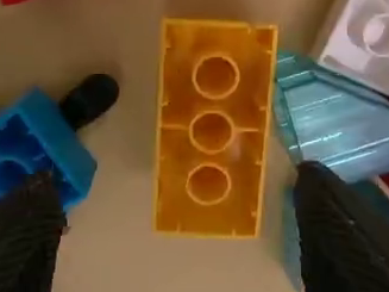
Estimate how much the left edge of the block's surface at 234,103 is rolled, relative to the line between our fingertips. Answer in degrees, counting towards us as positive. -4
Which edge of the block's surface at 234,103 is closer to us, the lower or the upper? upper
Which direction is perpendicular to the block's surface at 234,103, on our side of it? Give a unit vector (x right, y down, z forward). [-0.03, 0.39, -0.92]
